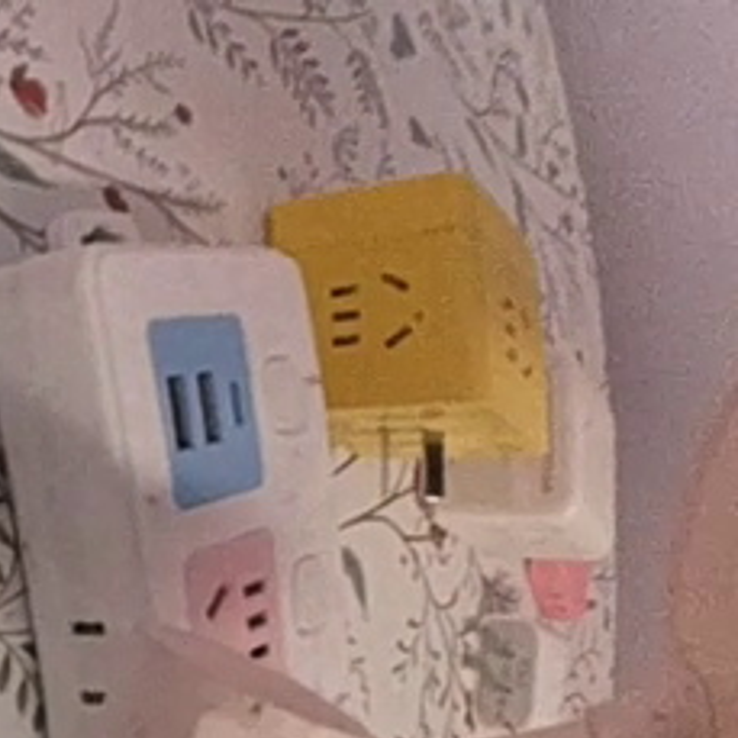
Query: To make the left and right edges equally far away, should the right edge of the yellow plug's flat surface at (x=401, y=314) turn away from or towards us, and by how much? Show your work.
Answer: Normal (right, down, forward): (-0.43, -0.21, -0.88)
Result: turn it 25 degrees away from us
